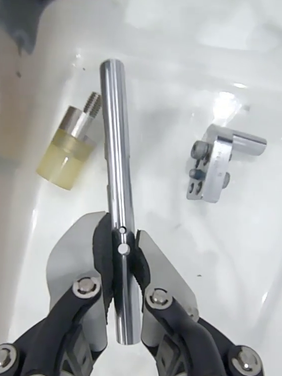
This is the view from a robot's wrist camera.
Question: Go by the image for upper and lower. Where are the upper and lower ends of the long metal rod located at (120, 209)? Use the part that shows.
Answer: (112, 59) and (128, 344)

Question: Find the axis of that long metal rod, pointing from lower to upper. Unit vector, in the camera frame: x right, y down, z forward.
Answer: (-0.06, -0.99, 0.11)

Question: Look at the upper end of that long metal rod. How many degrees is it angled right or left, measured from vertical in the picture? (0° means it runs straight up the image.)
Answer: 3° left

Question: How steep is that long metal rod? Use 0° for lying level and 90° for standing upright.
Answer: 2°

